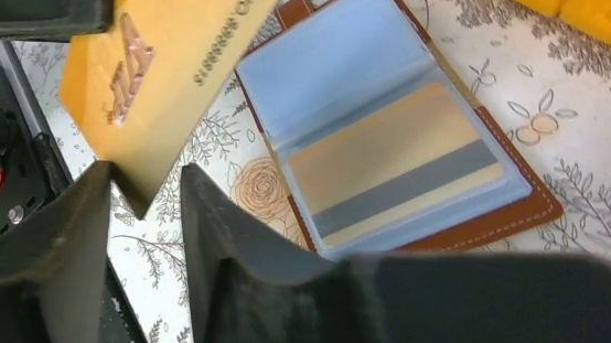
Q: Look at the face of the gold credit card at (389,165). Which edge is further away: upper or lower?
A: the upper edge
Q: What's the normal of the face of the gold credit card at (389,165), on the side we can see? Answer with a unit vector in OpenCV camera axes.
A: (-0.32, -0.26, -0.91)
